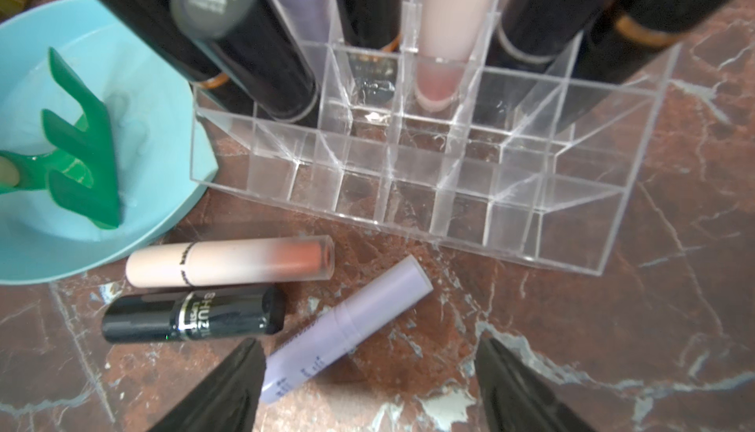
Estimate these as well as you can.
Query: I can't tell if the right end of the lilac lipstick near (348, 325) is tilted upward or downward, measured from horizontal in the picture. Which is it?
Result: up
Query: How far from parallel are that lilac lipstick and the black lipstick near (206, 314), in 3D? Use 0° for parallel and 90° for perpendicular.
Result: 27°
